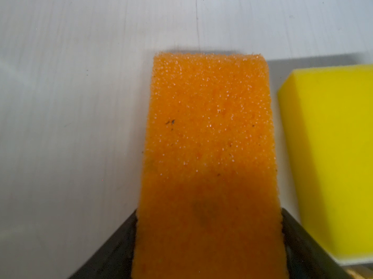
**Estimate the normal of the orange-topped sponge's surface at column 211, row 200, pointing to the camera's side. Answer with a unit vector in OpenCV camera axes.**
(-0.10, -0.18, -0.98)

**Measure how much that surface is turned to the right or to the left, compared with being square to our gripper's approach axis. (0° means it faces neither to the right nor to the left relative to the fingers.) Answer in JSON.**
{"direction": "right", "degrees": 1}

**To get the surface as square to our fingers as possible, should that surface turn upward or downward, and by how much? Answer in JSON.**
{"turn": "down", "degrees": 43}

